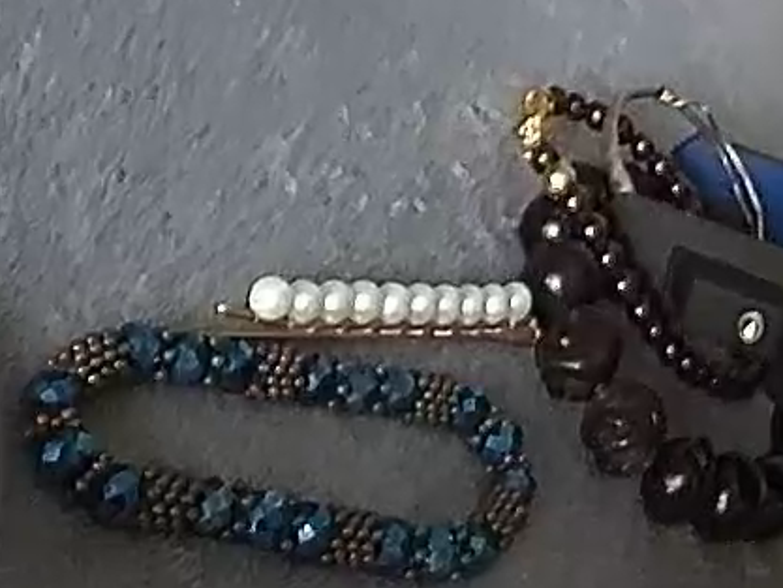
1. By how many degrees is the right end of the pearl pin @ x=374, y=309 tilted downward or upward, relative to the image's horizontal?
Down by 2 deg.
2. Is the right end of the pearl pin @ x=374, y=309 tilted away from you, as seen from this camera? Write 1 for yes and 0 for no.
1
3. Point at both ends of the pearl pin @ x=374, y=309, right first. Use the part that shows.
x=532, y=313 and x=214, y=303
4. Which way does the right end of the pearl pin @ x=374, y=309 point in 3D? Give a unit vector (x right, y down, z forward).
x=0.79, y=0.04, z=0.61
